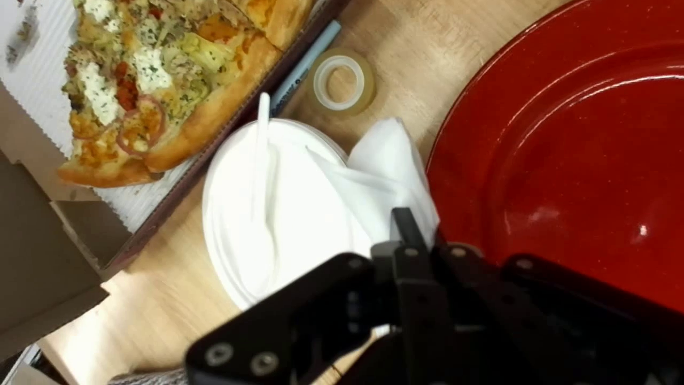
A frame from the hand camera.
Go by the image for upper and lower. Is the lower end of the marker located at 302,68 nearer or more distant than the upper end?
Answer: more distant
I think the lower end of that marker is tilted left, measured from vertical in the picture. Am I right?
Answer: yep
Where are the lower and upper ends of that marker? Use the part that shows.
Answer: 268,113 and 337,21
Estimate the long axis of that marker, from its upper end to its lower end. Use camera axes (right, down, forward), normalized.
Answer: (-0.64, 0.70, 0.32)
